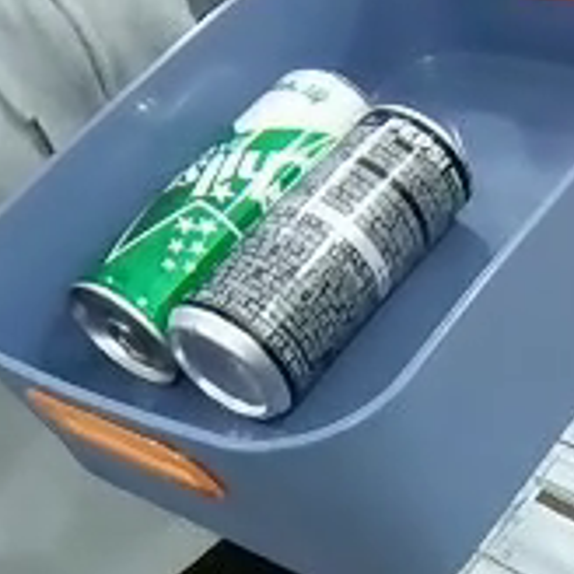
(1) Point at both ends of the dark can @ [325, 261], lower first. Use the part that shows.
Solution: [206, 393] and [450, 134]
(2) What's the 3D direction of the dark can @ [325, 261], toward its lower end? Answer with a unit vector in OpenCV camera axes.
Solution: x=-0.60, y=0.66, z=-0.45
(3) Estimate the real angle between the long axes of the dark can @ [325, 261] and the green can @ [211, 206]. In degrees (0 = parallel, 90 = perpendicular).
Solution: 6 degrees
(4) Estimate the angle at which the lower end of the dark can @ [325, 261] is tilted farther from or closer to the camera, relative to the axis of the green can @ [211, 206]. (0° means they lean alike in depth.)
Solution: 6 degrees closer
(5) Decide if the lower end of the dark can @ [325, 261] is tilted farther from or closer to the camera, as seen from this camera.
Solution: closer
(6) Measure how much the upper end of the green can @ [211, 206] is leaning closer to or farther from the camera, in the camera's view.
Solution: 22 degrees farther
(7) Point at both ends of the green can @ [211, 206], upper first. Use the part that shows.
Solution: [340, 75] and [89, 342]
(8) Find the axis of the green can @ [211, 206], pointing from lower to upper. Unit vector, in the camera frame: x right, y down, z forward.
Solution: x=0.61, y=-0.71, z=0.36
